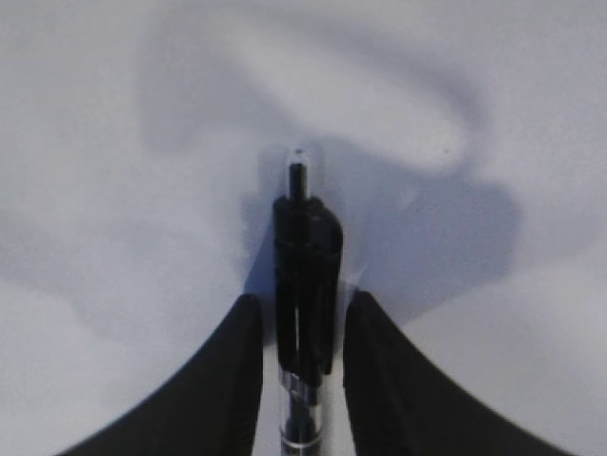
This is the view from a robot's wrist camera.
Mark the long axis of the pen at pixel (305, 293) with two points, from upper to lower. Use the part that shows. (307, 150) and (302, 455)
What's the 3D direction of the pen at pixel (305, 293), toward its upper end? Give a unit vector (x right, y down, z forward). [0.01, -0.93, -0.37]
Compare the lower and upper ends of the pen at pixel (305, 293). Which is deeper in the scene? Lower.
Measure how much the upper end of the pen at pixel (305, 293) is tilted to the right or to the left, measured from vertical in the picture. 1° right.
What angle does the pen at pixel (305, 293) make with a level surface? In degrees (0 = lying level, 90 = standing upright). 4°.
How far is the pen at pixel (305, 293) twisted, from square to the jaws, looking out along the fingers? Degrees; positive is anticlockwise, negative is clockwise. 0
